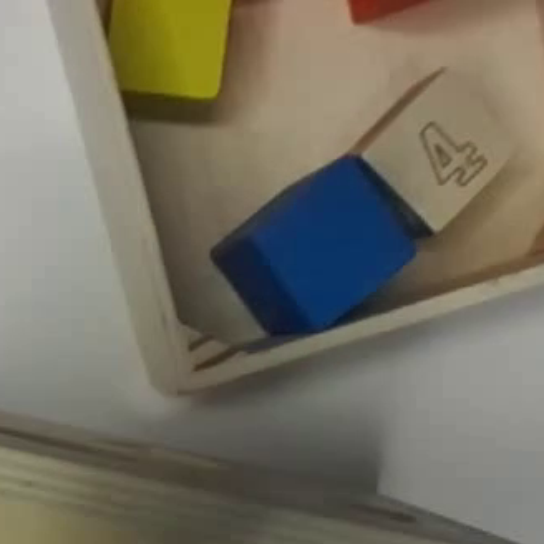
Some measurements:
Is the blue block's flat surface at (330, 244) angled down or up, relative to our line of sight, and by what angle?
3 deg up

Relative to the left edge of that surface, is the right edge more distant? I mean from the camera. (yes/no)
yes

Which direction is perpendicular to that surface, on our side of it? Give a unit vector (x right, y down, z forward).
x=0.21, y=-0.04, z=-0.98

